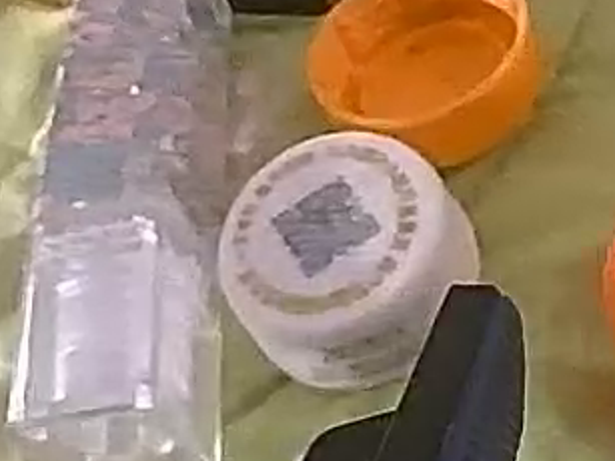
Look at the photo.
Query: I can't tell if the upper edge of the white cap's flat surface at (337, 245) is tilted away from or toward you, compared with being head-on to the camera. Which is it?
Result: Away from me
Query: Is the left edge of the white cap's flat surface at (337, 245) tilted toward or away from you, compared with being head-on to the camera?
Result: Away from me
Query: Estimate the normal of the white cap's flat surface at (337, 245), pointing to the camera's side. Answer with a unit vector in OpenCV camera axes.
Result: x=-0.37, y=-0.52, z=-0.77
